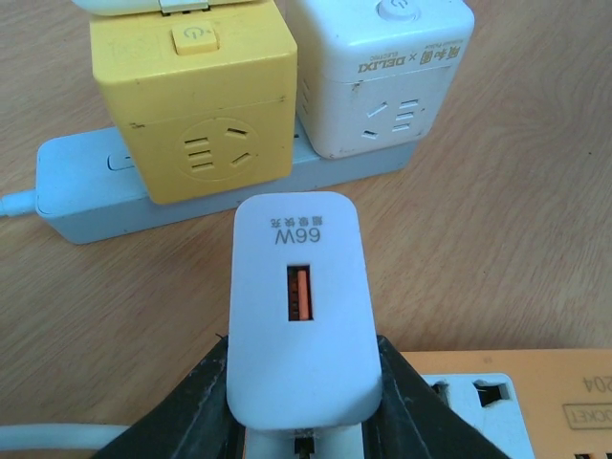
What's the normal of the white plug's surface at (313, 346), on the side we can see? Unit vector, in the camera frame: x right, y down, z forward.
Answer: [0.04, -0.51, -0.86]
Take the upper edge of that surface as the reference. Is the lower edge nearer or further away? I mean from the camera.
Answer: Nearer
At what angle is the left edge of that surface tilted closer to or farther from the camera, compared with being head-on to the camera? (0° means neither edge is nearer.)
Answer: 3° closer
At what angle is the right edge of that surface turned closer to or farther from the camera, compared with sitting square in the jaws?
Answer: 2° farther
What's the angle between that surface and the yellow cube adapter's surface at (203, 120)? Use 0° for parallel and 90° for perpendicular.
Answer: 90°
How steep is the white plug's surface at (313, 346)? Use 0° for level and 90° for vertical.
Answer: 2°
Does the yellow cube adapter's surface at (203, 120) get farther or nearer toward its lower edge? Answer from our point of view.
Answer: Farther
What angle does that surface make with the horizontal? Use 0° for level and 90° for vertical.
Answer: 90°
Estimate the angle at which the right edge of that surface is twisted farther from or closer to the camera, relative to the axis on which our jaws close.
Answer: 19° farther
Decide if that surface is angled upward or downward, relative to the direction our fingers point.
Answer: Down
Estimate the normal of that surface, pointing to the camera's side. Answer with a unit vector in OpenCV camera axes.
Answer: [0.31, 0.83, -0.47]
